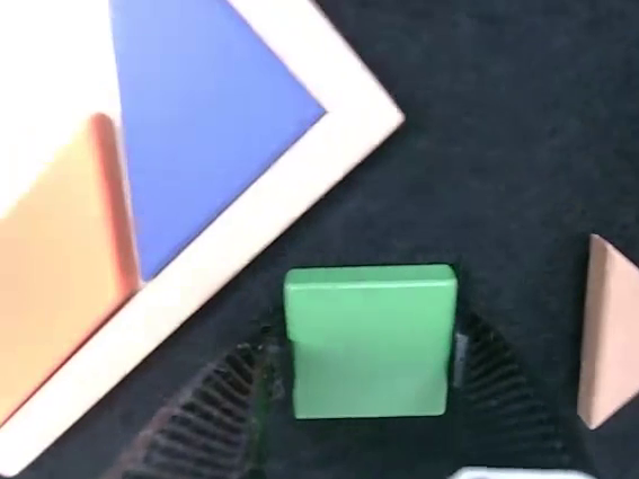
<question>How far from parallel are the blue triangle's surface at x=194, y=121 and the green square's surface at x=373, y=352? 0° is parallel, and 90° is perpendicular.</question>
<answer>7 degrees</answer>
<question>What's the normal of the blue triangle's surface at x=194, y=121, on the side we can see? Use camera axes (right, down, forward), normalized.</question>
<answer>(-0.07, 0.32, -0.95)</answer>
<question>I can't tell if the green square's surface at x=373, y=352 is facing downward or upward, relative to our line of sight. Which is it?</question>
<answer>Down</answer>
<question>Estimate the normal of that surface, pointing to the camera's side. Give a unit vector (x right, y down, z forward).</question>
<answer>(-0.06, 0.42, -0.91)</answer>
